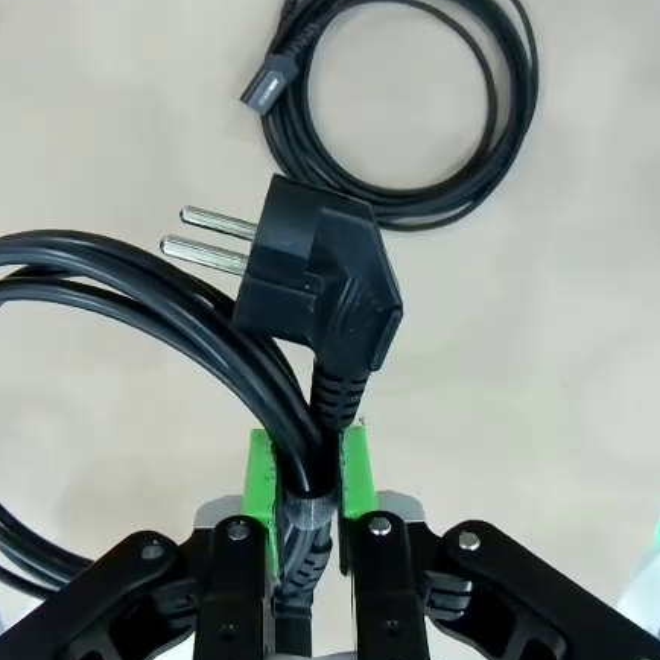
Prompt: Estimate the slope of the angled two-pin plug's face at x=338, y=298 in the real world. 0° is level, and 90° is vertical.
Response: 7°

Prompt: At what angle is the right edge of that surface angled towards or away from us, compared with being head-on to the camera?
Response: 0°

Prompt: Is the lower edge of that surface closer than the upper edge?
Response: nope

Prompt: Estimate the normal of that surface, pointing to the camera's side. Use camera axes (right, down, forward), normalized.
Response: [-0.01, 0.43, -0.90]

